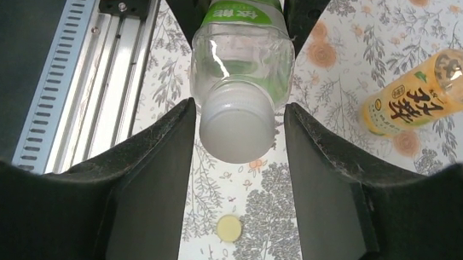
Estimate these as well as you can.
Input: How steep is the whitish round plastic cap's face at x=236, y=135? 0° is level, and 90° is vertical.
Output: 45°
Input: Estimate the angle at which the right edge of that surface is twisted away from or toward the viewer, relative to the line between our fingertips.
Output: away from the viewer by 1°
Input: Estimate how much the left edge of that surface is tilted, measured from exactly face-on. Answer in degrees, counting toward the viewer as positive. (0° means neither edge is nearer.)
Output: 0
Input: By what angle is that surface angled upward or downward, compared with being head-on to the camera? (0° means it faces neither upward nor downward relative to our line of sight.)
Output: downward by 34°
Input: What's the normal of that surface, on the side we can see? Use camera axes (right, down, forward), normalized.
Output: [-0.02, 0.55, -0.84]
